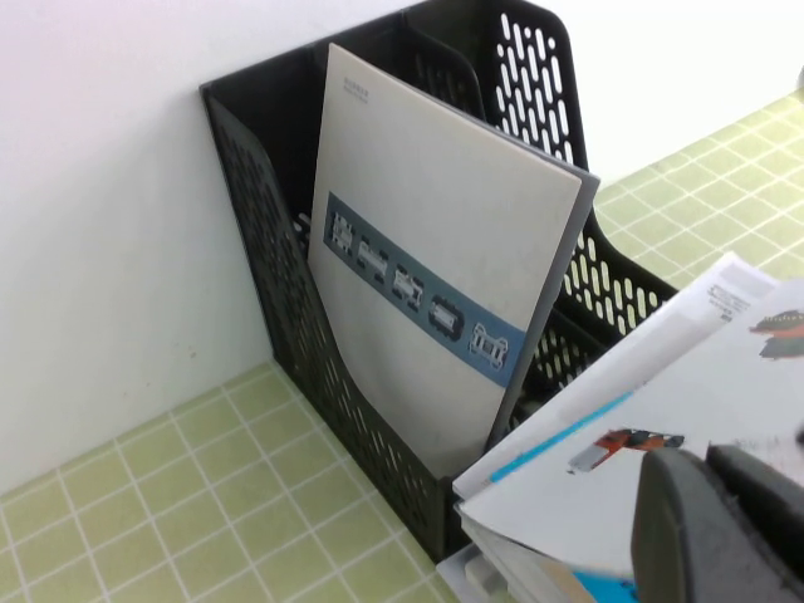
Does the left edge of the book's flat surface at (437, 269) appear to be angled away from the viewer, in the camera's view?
yes

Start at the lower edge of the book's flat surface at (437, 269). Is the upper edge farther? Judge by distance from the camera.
no

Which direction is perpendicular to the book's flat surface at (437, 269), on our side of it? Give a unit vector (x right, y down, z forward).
x=-0.76, y=0.25, z=-0.61

